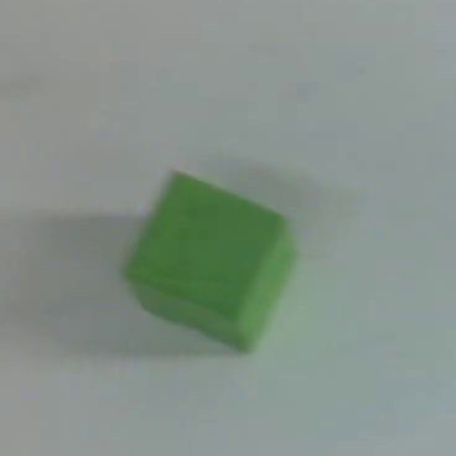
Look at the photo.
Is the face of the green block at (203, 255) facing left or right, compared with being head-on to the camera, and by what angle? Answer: 1° left
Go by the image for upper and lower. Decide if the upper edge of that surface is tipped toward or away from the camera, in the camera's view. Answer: Away
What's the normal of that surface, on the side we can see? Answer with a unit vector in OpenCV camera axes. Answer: x=0.00, y=-0.41, z=-0.91
